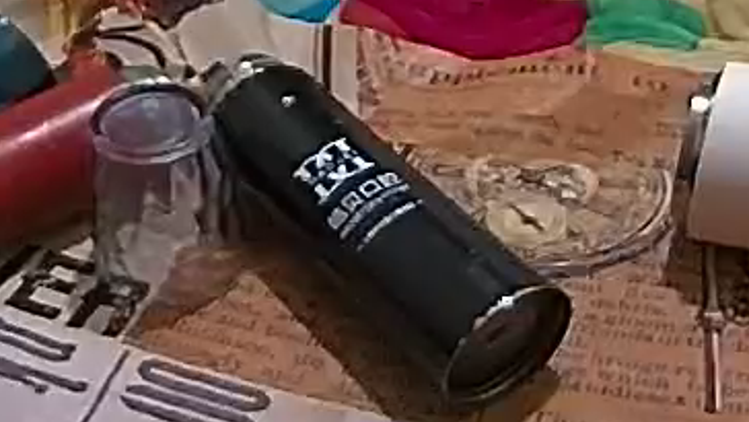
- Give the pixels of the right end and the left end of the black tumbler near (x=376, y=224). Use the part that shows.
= (x=535, y=372) and (x=223, y=69)
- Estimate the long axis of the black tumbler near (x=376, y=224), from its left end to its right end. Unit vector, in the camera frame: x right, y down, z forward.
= (0.58, 0.59, -0.57)
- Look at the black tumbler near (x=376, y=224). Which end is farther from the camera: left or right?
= Left
